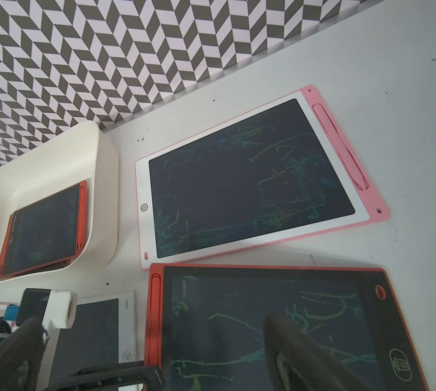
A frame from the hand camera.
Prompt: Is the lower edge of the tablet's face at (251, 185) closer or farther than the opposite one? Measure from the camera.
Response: Closer.

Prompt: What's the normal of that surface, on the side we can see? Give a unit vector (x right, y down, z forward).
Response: x=-0.16, y=-0.43, z=-0.89

